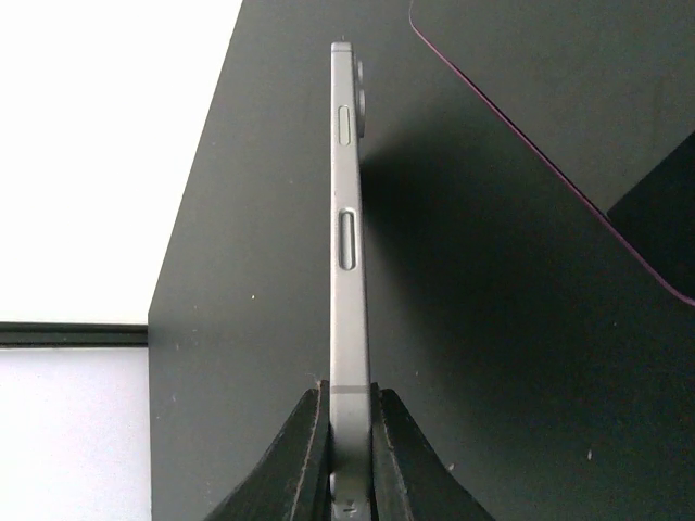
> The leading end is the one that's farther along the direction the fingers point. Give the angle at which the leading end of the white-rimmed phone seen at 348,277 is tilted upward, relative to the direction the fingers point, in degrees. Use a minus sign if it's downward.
32
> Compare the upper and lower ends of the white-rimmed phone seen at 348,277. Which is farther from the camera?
Upper.
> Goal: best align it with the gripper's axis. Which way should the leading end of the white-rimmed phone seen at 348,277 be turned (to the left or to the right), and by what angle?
Turn it right by 2 deg.
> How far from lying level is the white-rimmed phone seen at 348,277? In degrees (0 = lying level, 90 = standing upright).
11 deg.
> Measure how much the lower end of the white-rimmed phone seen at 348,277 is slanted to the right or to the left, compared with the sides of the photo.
Right by 1 deg.
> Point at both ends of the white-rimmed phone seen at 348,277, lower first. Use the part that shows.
351,519 and 344,42
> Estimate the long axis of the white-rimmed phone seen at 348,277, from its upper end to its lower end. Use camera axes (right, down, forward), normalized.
(0.01, 0.84, -0.54)
